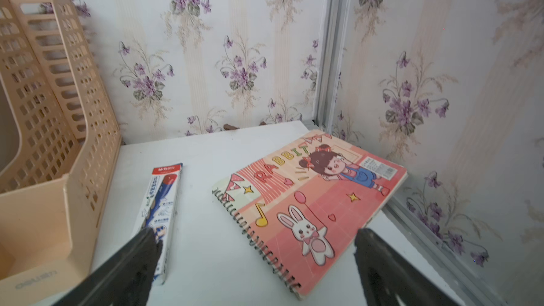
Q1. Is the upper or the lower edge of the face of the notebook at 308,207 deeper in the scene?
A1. The upper edge

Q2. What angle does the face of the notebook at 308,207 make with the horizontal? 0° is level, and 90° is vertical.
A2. 2 degrees

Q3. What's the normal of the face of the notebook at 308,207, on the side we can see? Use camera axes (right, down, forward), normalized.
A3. x=0.04, y=-0.83, z=-0.56

